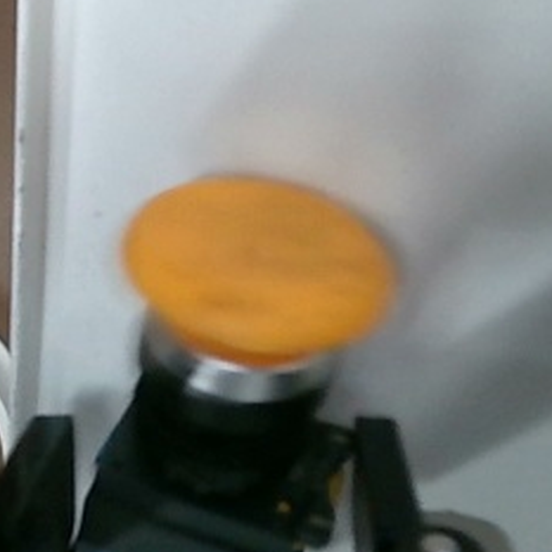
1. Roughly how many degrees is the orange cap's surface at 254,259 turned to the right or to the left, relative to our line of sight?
To the right by 2 degrees.
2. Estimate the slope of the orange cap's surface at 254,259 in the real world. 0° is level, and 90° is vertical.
64 degrees.
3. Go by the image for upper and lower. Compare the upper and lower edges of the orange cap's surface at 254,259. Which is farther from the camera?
The upper edge.
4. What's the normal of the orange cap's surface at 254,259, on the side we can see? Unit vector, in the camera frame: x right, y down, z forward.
[0.04, -0.54, -0.84]
